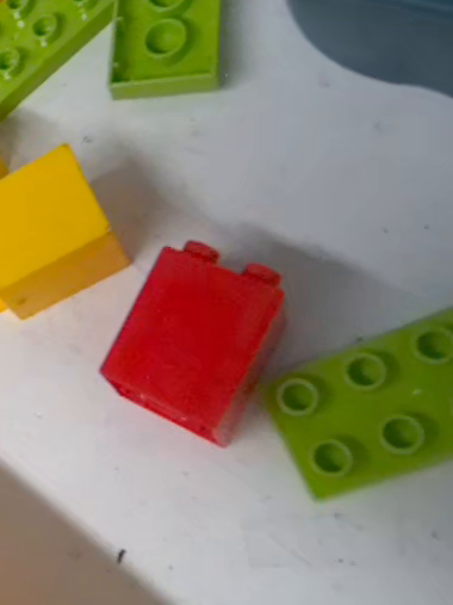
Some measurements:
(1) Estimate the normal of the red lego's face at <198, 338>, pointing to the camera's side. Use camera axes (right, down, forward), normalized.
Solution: x=-0.05, y=-0.26, z=-0.96
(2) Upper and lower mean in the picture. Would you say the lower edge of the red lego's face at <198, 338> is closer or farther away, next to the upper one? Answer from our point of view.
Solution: closer
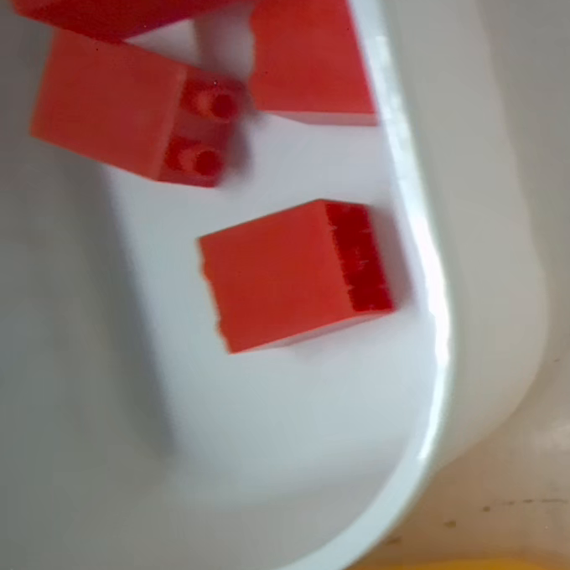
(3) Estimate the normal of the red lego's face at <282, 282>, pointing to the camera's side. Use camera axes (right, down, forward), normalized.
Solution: x=-0.69, y=0.04, z=-0.72
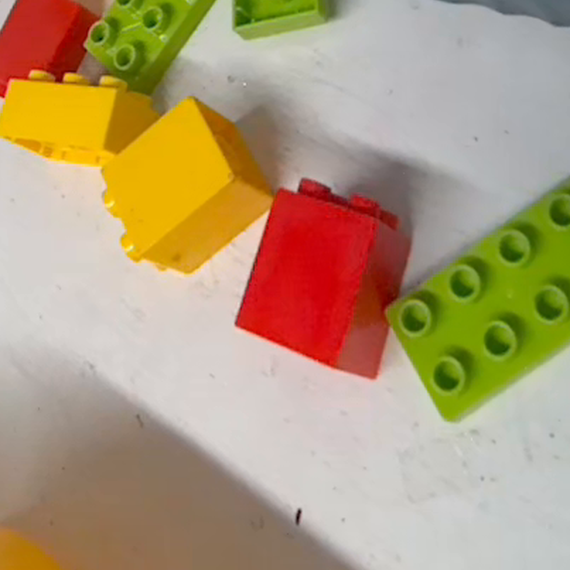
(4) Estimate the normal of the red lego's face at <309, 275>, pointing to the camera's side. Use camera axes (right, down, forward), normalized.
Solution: x=-0.39, y=-0.13, z=-0.91
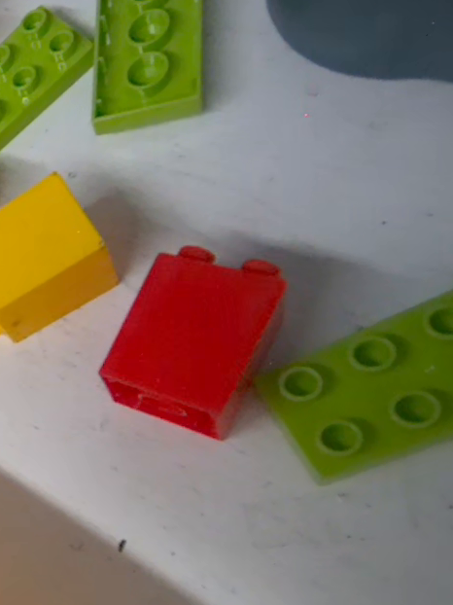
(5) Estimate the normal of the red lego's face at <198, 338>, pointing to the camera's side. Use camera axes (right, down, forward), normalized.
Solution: x=-0.02, y=-0.35, z=-0.94
